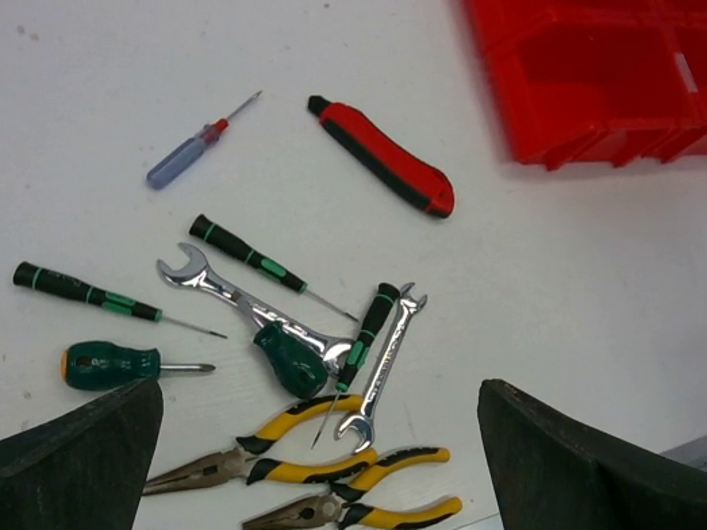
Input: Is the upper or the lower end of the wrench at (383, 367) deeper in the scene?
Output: The upper end
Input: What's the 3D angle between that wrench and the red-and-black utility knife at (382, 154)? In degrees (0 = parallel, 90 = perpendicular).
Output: 75°
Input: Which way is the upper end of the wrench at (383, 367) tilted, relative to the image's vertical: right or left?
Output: Right
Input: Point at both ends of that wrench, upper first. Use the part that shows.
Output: (416, 284) and (349, 451)
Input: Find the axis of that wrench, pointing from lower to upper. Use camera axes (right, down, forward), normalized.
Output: [0.37, -0.80, 0.47]
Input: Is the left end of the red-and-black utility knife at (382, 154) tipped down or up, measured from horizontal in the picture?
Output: Up
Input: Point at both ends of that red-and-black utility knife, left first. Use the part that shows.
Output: (311, 95) and (451, 211)
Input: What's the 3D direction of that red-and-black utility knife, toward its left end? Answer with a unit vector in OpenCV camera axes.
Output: [-0.77, -0.64, 0.06]
